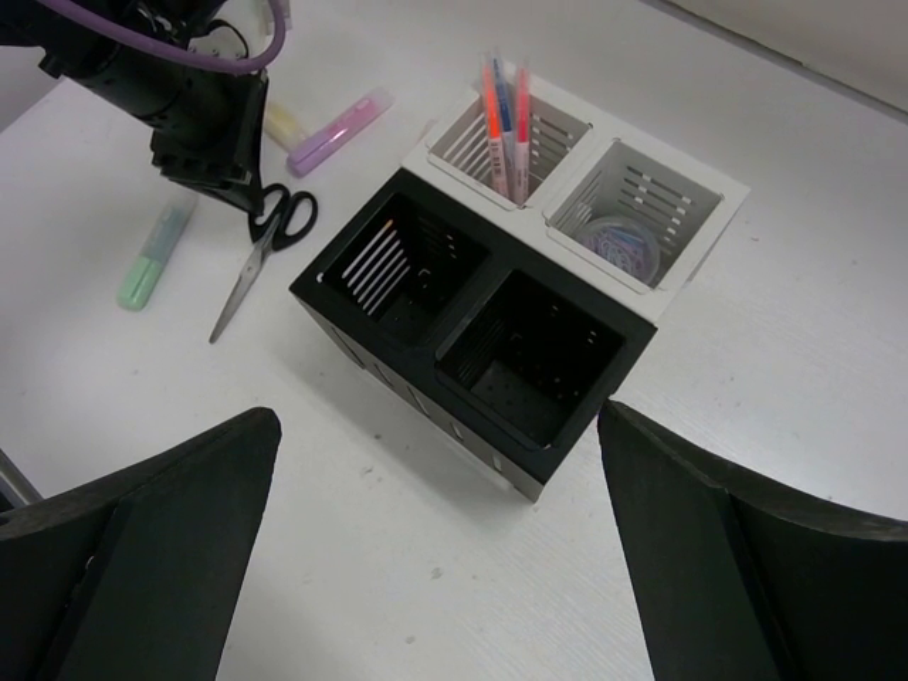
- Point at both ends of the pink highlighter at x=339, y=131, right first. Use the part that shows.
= x=389, y=93 and x=289, y=170
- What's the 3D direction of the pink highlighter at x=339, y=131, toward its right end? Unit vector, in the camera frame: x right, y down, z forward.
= x=0.71, y=-0.67, z=0.23
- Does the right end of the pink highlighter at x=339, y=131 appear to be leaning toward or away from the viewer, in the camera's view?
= Away.
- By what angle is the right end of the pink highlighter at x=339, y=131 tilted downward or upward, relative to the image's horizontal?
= 38 deg up.
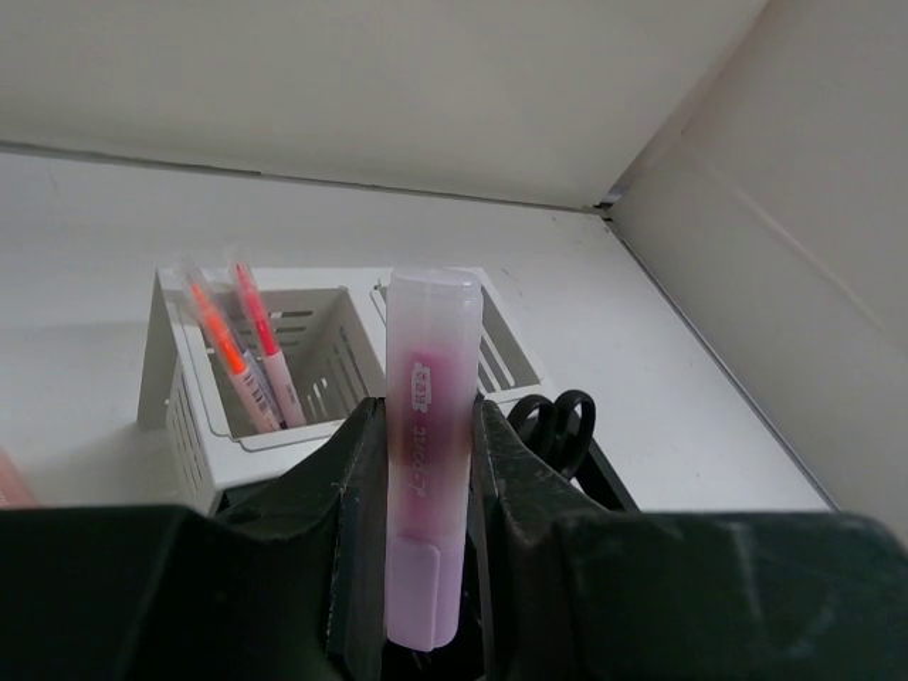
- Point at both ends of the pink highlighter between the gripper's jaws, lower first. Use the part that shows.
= x=423, y=650 and x=434, y=268
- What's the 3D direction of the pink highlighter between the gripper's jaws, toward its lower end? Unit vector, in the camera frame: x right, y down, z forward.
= x=-0.04, y=0.95, z=0.31
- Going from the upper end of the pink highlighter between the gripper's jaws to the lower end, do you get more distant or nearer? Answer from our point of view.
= More distant.
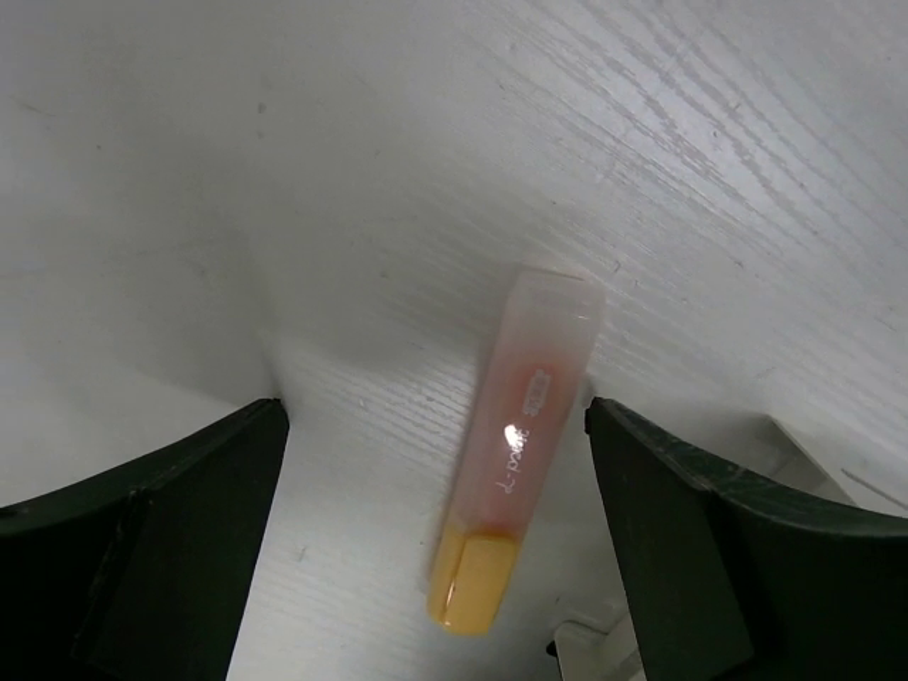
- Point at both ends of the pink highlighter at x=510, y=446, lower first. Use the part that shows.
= x=452, y=632 and x=563, y=275
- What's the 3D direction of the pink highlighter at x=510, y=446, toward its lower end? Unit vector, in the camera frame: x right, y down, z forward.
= x=-0.23, y=0.92, z=0.31
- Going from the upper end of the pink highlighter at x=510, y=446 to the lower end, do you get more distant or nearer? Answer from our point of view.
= More distant.
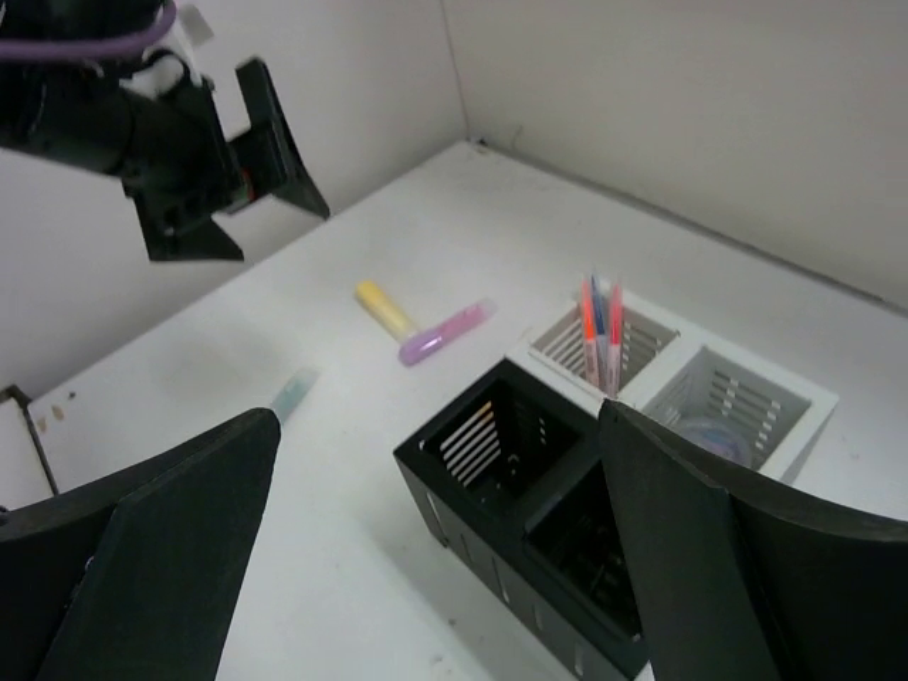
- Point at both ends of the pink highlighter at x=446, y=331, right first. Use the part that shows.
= x=494, y=304 and x=399, y=358
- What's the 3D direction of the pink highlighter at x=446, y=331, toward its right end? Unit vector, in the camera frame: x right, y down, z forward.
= x=0.81, y=-0.47, z=0.35
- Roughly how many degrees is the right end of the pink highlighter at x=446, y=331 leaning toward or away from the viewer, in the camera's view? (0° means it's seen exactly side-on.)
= 21 deg away.
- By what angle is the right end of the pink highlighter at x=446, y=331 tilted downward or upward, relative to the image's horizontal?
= 30 deg up.
